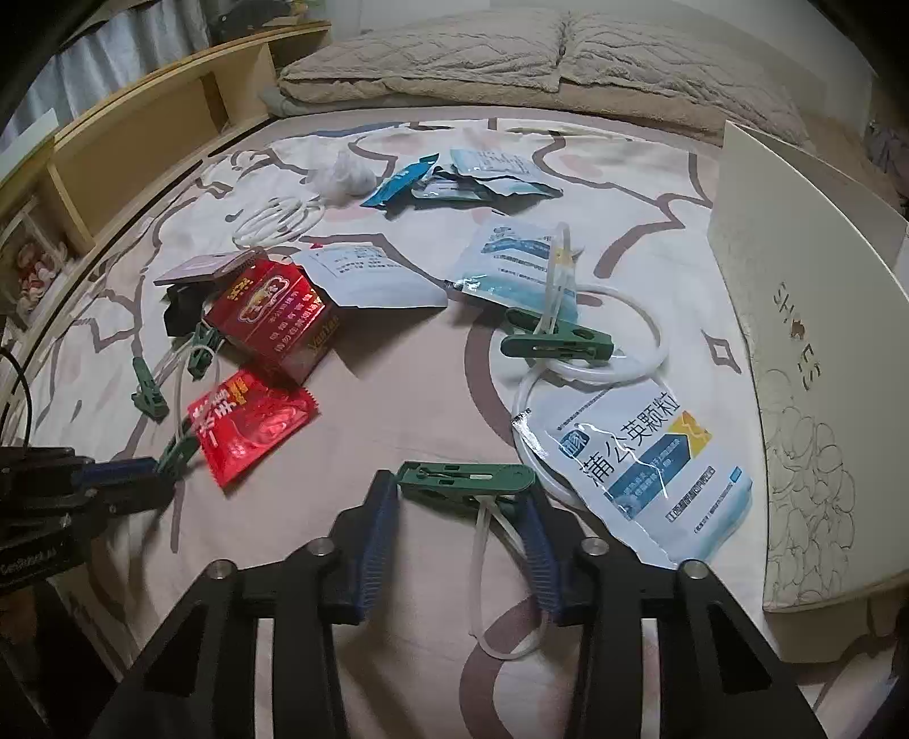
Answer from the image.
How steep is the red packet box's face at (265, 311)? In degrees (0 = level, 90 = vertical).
6°
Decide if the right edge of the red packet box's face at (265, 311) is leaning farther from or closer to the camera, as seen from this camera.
closer to the camera
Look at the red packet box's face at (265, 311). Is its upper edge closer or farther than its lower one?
farther
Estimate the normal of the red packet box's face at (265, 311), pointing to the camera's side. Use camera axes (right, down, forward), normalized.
x=-0.10, y=-0.52, z=-0.85
